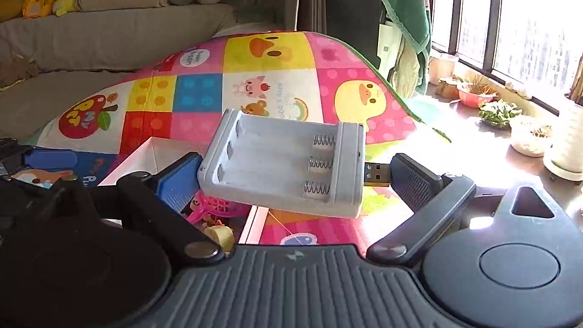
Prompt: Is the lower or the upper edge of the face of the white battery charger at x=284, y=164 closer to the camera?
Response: Lower

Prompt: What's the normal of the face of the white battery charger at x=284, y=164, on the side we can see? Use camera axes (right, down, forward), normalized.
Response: (-0.05, -0.57, -0.82)

